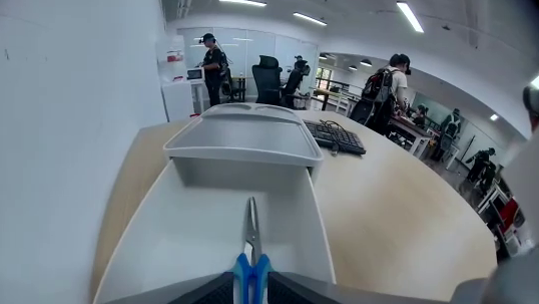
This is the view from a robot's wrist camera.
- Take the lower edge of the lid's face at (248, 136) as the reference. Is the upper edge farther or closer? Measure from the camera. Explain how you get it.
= Normal (right, down, forward): [0.12, -0.88, -0.45]
Result: Farther
